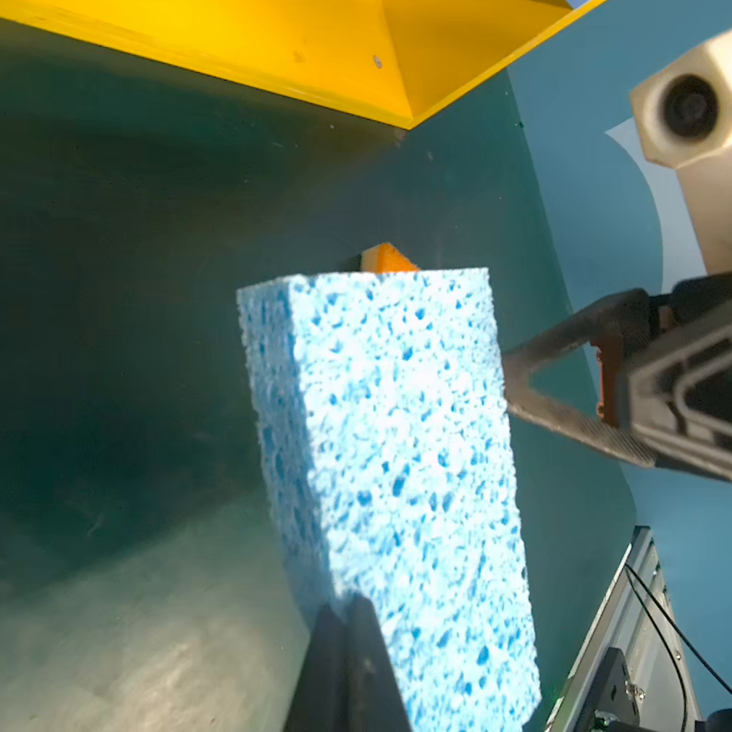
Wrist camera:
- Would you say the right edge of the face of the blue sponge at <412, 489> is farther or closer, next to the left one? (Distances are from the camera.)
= farther
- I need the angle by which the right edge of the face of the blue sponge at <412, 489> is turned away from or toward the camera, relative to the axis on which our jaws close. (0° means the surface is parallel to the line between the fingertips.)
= 37 deg away from the camera
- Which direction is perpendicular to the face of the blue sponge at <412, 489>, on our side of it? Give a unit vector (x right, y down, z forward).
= [0.64, -0.09, -0.76]
